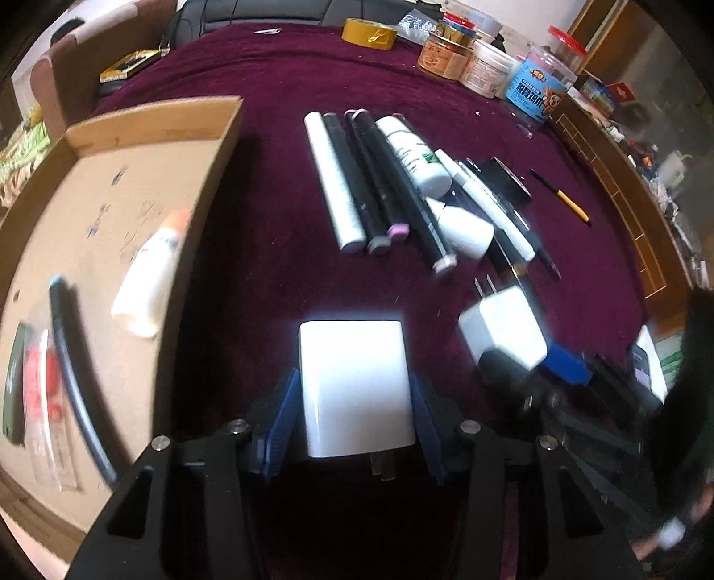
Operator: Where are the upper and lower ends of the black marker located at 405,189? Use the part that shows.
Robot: 355,112 and 448,271
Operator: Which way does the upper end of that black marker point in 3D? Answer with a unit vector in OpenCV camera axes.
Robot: (-0.34, -0.89, 0.29)
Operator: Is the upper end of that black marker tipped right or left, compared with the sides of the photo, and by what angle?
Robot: 30° left.
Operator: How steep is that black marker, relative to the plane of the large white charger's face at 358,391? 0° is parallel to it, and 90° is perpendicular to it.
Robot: 1°.
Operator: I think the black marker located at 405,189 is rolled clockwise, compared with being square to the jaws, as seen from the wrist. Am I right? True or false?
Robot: False.
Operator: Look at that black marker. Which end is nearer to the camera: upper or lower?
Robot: The lower end.
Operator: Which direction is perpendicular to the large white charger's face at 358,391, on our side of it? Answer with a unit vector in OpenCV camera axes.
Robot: (0.21, -0.40, -0.89)
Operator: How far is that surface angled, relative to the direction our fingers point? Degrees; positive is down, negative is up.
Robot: -37
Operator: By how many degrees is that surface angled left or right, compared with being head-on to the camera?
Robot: 12° right.
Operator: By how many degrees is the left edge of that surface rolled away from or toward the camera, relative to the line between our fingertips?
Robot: 11° toward the camera.
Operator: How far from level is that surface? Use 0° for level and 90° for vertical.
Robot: 1°.
